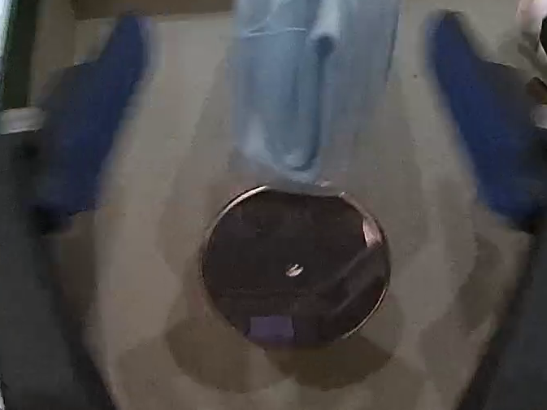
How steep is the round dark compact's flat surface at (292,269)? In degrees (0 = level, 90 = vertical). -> 3°
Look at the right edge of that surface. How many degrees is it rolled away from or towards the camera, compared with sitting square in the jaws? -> away by 2°
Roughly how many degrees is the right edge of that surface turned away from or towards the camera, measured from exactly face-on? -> away by 4°
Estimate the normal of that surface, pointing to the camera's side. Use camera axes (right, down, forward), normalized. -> x=0.03, y=-0.01, z=-1.00
